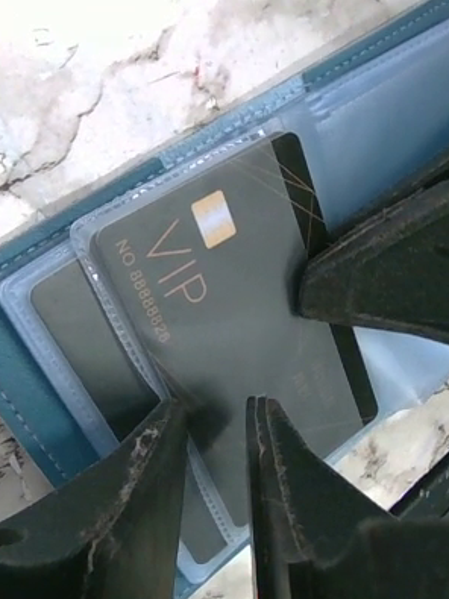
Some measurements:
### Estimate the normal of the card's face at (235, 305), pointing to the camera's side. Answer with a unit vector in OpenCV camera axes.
[0.49, 0.17, -0.86]

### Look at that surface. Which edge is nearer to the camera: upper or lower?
The upper edge

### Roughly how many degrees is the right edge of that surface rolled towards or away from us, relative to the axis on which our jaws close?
31 degrees away from us

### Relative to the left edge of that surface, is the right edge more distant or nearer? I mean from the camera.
More distant

